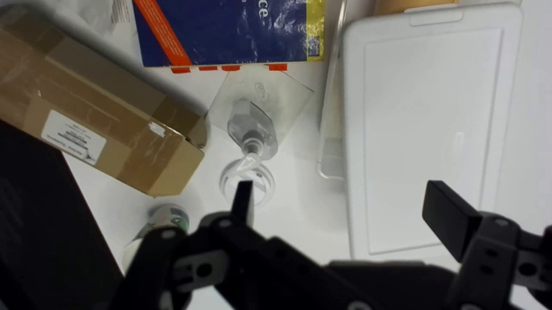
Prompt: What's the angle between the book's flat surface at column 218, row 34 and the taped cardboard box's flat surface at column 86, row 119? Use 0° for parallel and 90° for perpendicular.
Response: 8°

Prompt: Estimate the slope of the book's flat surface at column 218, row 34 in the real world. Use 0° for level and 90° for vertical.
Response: 2°

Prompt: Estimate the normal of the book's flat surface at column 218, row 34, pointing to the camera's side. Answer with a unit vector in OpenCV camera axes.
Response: [0.08, 0.34, -0.94]

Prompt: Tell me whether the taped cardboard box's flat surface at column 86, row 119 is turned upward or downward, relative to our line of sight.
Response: Downward

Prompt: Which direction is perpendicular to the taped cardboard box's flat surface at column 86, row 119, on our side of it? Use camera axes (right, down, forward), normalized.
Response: [-0.01, 0.45, -0.89]

